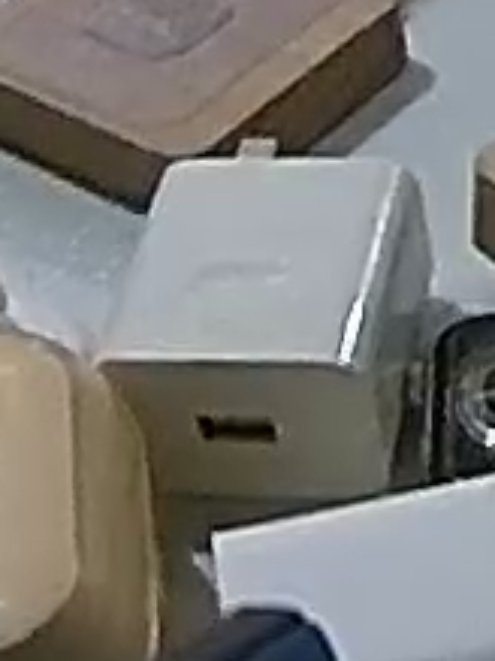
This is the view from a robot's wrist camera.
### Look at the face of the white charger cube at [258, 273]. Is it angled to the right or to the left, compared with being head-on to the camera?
To the left.

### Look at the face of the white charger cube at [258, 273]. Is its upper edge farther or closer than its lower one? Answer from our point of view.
Farther.

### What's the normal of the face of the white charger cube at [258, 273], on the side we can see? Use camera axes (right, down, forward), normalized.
x=-0.17, y=-0.75, z=-0.64

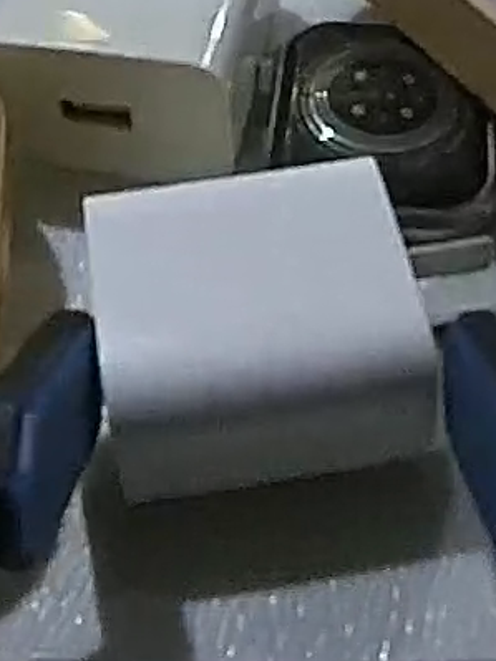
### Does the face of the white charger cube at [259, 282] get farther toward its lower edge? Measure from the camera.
No.

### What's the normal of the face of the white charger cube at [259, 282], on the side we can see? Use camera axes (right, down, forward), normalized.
x=-0.05, y=-0.61, z=-0.79

